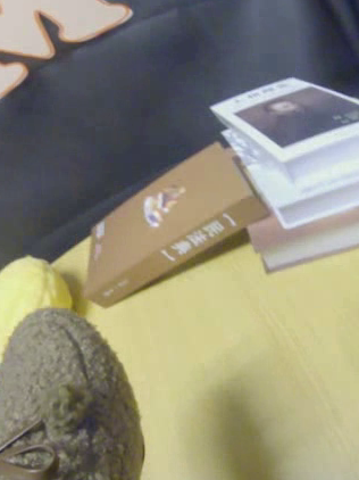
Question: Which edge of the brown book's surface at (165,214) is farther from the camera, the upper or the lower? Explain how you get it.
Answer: Normal (right, down, forward): x=-0.60, y=-0.57, z=-0.56
Result: upper

